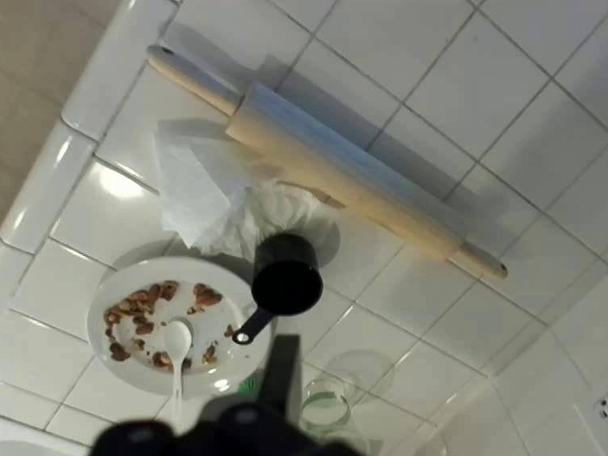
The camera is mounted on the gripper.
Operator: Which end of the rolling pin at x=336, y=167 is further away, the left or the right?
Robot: Right
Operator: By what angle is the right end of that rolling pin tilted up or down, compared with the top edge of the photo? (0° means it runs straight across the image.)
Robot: 33° down
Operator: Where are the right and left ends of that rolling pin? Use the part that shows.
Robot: x=505, y=276 and x=149, y=47
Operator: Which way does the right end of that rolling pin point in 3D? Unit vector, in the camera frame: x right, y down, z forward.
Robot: (0.83, 0.48, 0.27)
